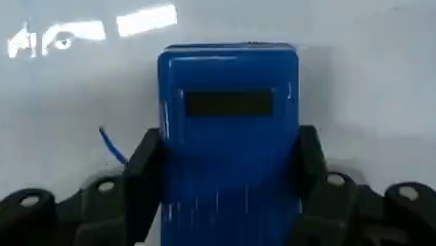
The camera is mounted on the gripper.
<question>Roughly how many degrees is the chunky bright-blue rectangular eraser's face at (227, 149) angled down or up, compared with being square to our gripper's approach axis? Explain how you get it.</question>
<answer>Normal (right, down, forward): (-0.06, 0.30, -0.95)
Fingers: (0.09, -0.40, 0.91)
Result: 6 deg up</answer>
